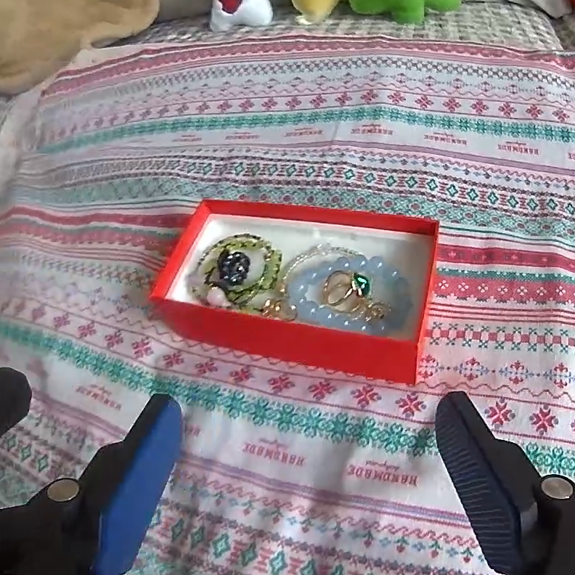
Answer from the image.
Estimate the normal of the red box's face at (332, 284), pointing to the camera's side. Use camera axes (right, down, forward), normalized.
[-0.25, -0.53, -0.81]
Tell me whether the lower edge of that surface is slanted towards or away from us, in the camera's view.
Towards us.
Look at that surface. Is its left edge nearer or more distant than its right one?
More distant.
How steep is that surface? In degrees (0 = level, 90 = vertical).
3 degrees.
